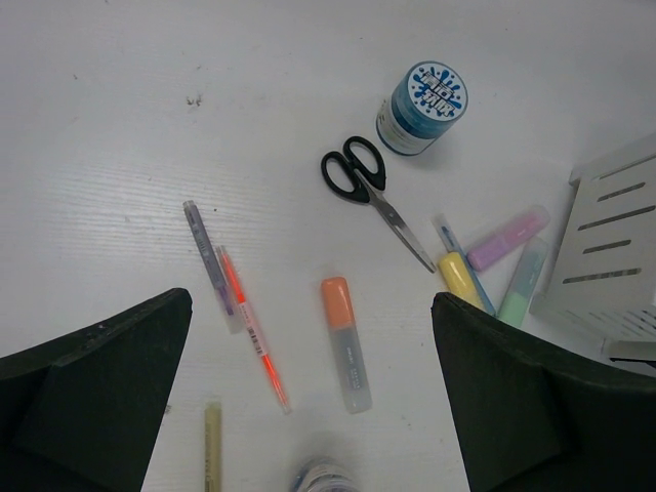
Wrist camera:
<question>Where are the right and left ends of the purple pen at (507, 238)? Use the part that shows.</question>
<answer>(546, 210) and (469, 263)</answer>
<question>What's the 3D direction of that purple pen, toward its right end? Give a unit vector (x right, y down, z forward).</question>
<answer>(0.81, -0.45, 0.37)</answer>
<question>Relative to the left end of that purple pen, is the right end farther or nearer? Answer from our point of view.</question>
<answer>farther</answer>
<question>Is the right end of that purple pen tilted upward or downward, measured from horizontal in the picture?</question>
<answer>upward</answer>
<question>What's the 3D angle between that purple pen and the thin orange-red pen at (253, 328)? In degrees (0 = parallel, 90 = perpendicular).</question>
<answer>84 deg</answer>
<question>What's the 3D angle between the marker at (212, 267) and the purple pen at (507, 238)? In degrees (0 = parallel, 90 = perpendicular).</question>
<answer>83 deg</answer>
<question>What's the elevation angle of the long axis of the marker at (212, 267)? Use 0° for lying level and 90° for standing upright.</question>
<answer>2 deg</answer>
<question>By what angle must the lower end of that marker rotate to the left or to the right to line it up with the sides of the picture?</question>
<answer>turn it to the left by 21 deg</answer>
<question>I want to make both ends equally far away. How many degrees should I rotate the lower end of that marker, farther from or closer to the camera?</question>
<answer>turn it farther from the camera by 7 deg</answer>
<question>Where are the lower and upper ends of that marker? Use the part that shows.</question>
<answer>(238, 331) and (187, 201)</answer>
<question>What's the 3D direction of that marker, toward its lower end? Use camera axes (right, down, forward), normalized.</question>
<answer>(0.38, 0.92, -0.06)</answer>
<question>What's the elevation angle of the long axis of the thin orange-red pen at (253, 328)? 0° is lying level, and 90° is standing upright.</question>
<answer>0 deg</answer>
